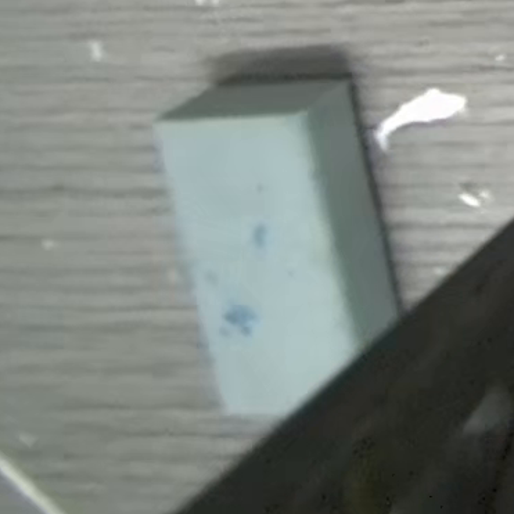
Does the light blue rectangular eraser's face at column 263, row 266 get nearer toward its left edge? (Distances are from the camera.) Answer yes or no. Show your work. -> Normal (right, down, forward): x=-0.64, y=0.52, z=-0.56
Result: No
